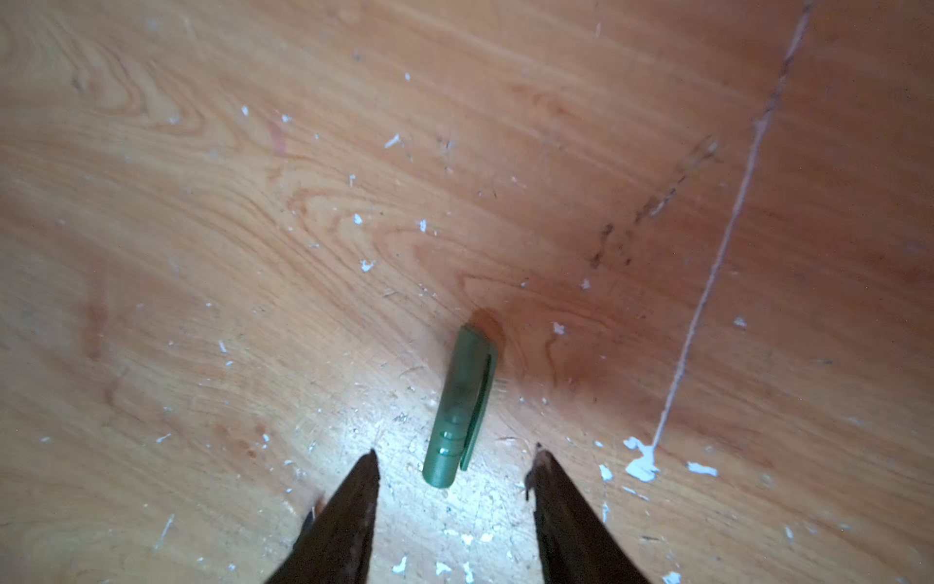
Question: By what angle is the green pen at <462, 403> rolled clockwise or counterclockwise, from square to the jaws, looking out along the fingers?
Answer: clockwise by 18 degrees

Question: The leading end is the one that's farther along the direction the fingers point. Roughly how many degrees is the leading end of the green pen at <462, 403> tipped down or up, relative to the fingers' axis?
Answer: up by 62 degrees

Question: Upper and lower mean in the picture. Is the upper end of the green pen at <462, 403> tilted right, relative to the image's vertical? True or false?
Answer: true

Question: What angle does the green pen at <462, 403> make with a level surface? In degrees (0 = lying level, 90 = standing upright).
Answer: 7 degrees

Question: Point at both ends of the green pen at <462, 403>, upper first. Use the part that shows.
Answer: <482, 329> and <440, 488>

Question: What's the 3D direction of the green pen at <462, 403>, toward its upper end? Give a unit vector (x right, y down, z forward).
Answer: x=0.27, y=-0.96, z=0.00

